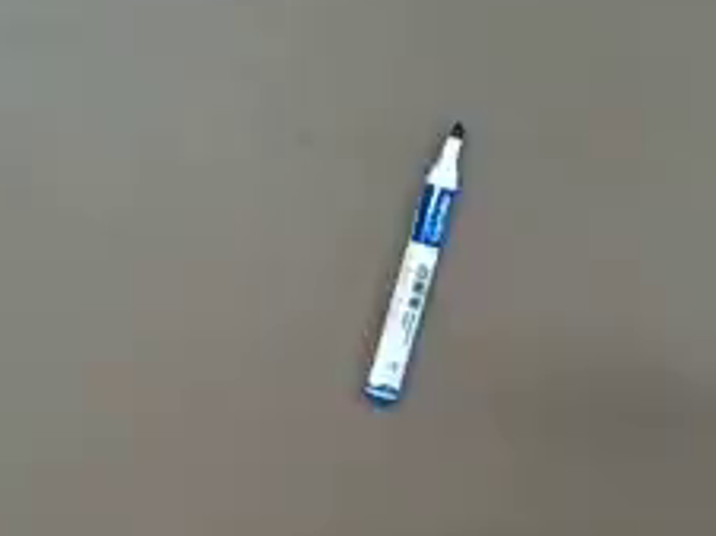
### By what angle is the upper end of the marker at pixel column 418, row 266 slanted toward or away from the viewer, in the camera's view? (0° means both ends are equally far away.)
Away by 1°.

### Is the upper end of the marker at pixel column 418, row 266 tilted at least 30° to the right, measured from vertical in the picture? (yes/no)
No.

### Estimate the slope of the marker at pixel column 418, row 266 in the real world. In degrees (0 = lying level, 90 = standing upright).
2°.

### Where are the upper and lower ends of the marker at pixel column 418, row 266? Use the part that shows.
column 458, row 124 and column 379, row 404

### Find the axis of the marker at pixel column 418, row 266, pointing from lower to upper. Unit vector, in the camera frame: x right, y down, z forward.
[0.27, -0.96, 0.00]

